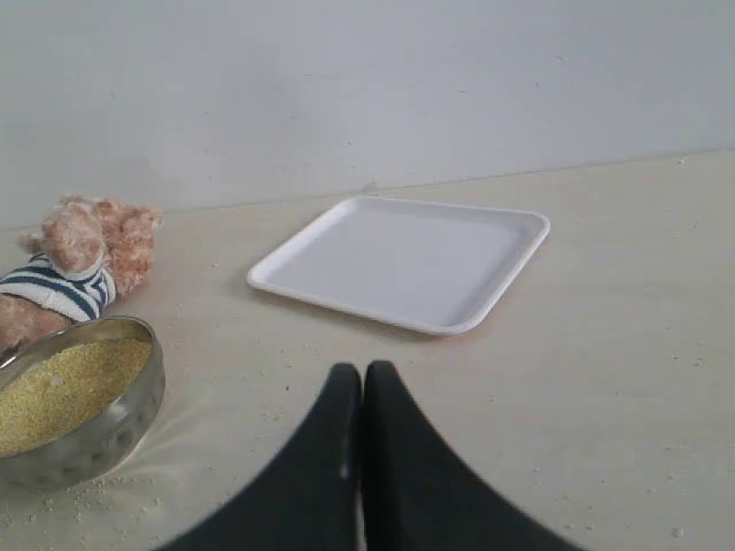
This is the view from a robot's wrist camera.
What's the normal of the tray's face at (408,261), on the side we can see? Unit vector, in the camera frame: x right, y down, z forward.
x=-0.22, y=-0.83, z=-0.52

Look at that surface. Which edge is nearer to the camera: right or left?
the right edge

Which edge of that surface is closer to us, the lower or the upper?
the lower edge

